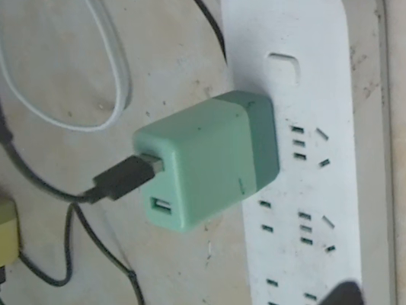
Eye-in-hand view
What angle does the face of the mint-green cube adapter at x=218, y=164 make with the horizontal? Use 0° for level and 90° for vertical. 78°
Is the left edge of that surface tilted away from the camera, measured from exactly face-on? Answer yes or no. no
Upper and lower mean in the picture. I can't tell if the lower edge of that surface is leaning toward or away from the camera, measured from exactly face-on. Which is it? away
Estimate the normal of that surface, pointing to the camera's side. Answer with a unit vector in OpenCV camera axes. (0.41, 0.19, -0.89)
